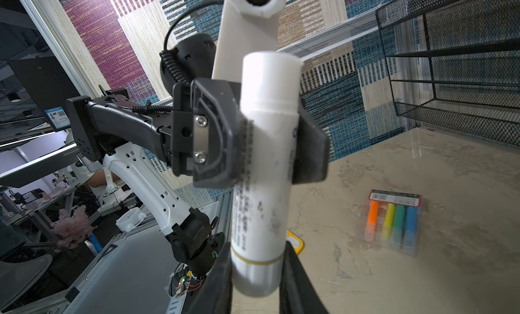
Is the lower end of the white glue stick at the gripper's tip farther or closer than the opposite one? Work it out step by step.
Ends: lower <255, 296>; upper <274, 51>
Axis, upper to lower (right, down, forward): [-0.07, 0.98, 0.19]
Result: farther
